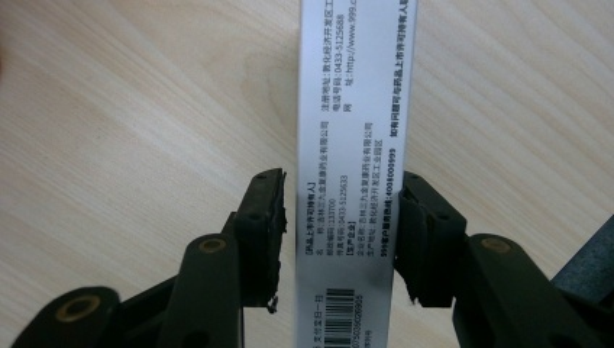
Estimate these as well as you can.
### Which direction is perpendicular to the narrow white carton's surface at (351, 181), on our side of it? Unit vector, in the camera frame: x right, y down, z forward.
x=0.00, y=0.22, z=-0.98

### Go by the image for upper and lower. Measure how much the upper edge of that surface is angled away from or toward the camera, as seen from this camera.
Toward by 14°

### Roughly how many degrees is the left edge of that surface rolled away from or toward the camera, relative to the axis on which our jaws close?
0°

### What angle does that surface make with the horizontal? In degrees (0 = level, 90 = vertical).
2°

